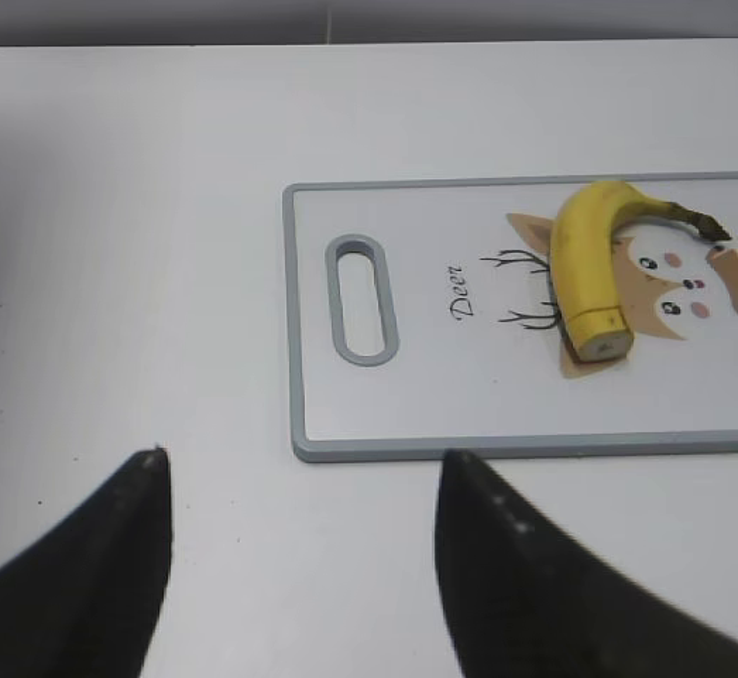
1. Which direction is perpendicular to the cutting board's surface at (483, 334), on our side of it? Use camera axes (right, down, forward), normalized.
x=0.08, y=-0.61, z=-0.79
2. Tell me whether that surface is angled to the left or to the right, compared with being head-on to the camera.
to the right
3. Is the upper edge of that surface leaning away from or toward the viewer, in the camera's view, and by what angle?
39 degrees away from the viewer
